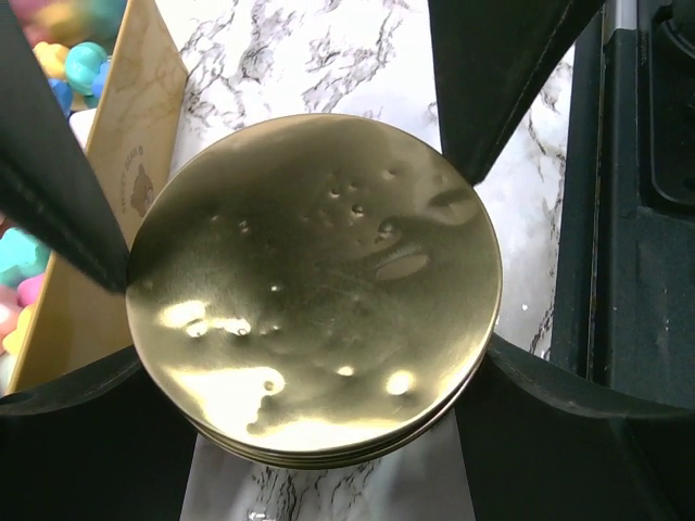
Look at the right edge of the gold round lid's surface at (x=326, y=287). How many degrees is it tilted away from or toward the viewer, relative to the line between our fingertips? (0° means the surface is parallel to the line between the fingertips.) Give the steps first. Normal (right, down, forward): x=-0.03, y=-0.42, z=-0.91
Line between the fingertips: x=1.00, y=0.00, z=-0.01
Result: 1° toward
